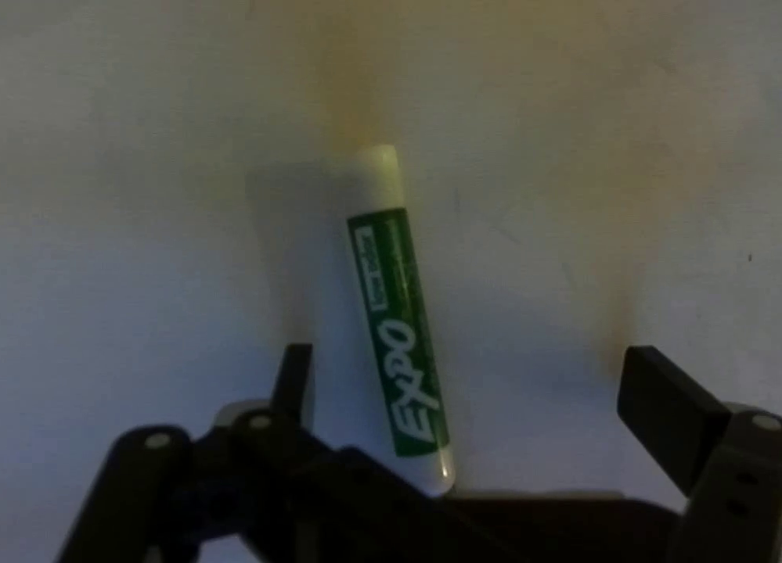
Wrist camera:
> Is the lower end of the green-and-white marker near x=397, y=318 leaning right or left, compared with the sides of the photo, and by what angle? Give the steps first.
Ends: lower x=433, y=496; upper x=362, y=149
Result: Right by 12 degrees.
